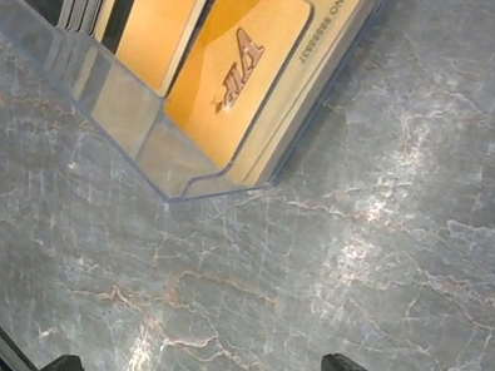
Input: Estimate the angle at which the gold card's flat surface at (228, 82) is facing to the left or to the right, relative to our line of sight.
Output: 39 degrees left
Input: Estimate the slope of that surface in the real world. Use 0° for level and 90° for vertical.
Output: 2 degrees
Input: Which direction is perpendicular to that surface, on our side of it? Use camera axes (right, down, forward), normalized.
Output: x=-0.60, y=0.06, z=-0.80
